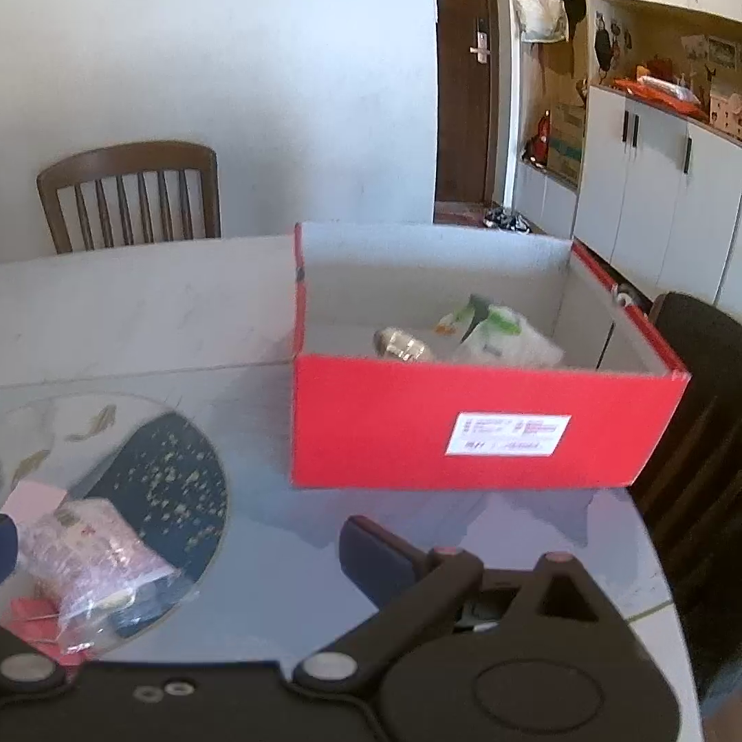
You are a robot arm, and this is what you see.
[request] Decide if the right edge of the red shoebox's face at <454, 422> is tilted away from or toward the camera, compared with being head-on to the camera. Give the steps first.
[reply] Normal (right, down, forward): x=0.08, y=0.64, z=-0.77
Result: Away
